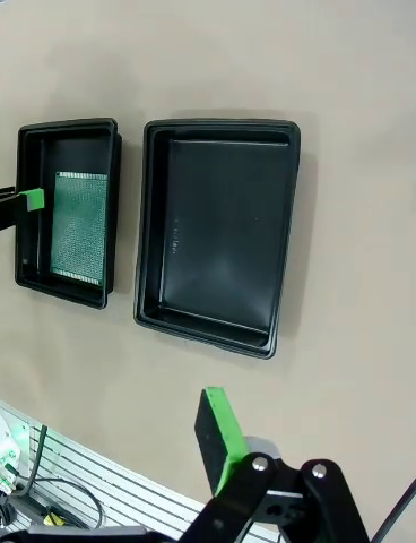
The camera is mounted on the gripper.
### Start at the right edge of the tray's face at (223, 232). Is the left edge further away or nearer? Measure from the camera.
further away

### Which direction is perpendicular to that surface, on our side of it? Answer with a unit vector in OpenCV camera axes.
(-0.37, 0.13, -0.92)

